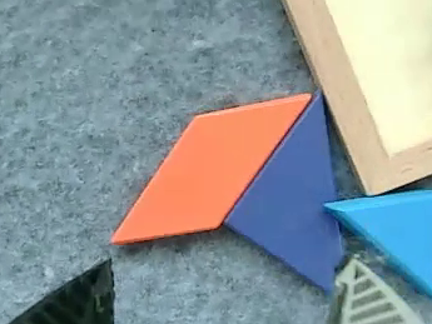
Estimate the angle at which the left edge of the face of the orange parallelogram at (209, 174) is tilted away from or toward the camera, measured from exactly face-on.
Away by 6°.
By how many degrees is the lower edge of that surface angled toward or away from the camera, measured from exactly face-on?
Away by 4°.
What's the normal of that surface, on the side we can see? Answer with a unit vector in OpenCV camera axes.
[-0.09, 0.05, -1.00]
